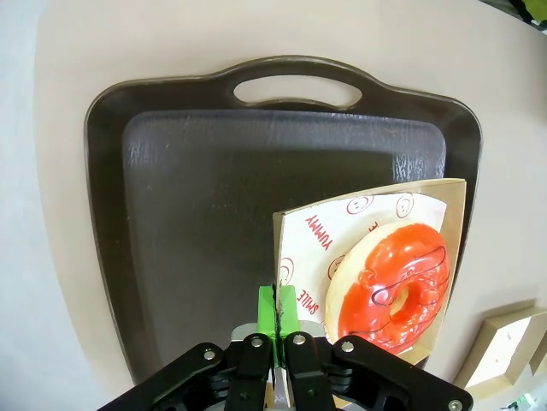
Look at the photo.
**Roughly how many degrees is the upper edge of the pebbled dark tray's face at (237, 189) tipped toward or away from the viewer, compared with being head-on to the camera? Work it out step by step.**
Normal (right, down, forward): (0.07, 0.28, -0.96)
Result: Toward by 13 degrees

